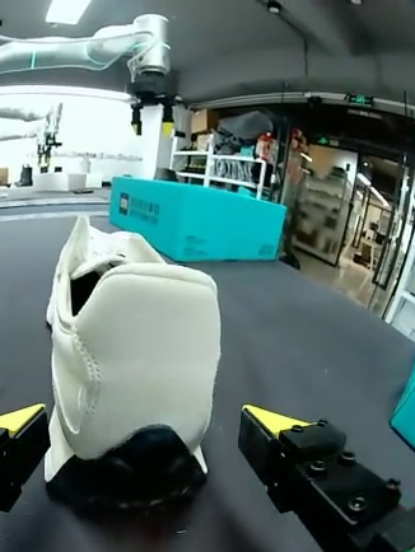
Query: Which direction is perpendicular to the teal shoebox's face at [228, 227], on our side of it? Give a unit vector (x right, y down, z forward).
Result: (0.61, 0.39, -0.69)
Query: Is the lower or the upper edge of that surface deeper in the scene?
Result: Lower
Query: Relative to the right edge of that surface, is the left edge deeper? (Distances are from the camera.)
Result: No
